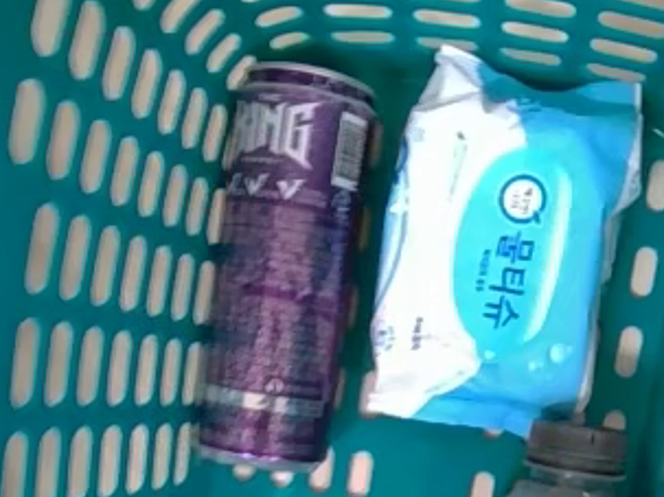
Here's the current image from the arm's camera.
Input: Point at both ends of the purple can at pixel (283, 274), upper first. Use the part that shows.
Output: (307, 65) and (262, 466)
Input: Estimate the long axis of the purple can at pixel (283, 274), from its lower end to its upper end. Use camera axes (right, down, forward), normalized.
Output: x=0.13, y=-0.99, z=0.09
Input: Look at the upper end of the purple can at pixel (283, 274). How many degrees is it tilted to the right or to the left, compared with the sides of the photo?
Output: To the right by 6 deg
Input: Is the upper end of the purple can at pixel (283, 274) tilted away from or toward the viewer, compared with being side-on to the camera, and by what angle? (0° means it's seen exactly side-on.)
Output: Away from the viewer by 3 deg
